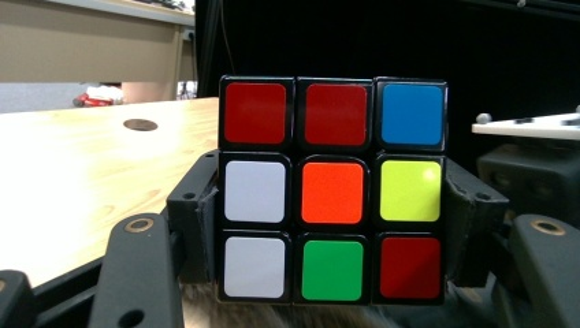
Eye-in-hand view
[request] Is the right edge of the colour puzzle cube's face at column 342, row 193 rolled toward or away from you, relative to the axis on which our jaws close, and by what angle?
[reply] Toward by 3 degrees
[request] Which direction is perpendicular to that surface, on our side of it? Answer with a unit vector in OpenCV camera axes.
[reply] [-0.05, 0.03, -1.00]
